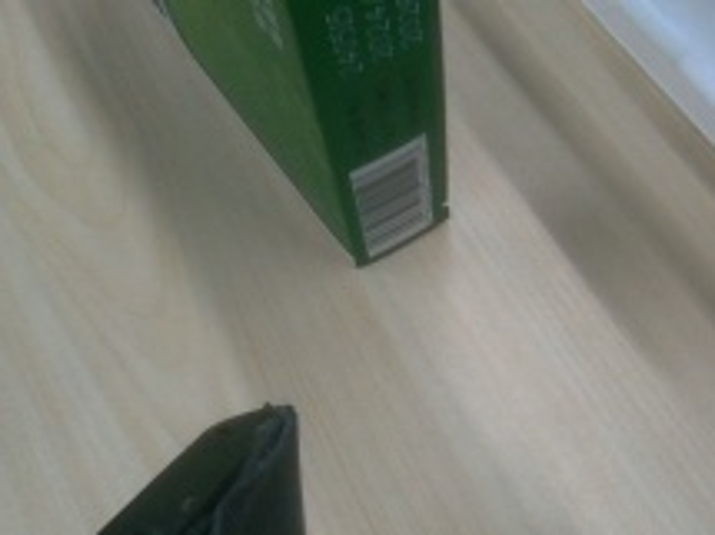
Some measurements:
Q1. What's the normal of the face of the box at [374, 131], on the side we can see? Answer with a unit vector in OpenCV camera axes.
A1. x=0.46, y=0.65, z=-0.61

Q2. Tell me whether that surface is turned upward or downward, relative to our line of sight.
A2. down

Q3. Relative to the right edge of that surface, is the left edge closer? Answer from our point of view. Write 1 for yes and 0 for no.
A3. 1

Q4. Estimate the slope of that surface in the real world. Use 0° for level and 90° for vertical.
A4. 85°

